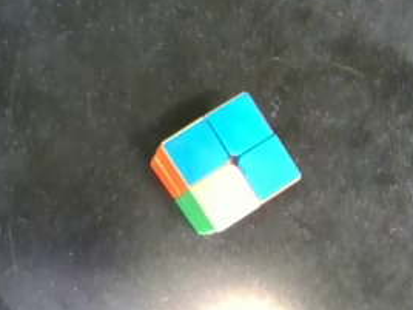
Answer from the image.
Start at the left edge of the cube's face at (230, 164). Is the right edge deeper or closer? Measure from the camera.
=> Deeper
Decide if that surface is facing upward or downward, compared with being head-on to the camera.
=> Up
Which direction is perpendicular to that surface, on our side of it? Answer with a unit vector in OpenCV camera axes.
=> [0.20, -0.19, -0.96]
